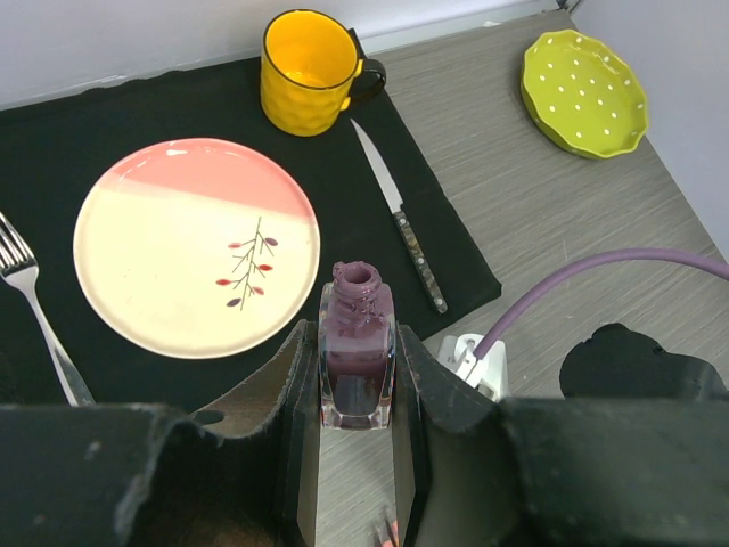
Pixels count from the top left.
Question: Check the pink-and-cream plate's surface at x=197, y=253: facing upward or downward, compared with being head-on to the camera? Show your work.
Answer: Normal (right, down, forward): (0.27, -0.28, -0.92)
Result: up

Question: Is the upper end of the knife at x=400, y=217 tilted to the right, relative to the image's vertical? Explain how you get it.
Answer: Ends: upper x=356, y=117; lower x=442, y=313
Result: no

